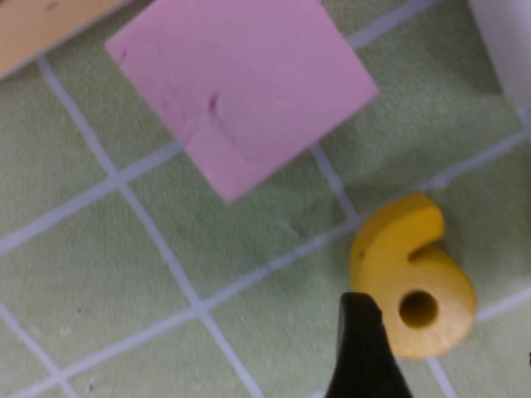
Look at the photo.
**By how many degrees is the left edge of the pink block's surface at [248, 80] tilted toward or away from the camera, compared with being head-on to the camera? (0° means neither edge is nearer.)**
4° away

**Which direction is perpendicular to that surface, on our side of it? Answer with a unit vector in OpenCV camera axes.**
(-0.04, 0.21, -0.98)

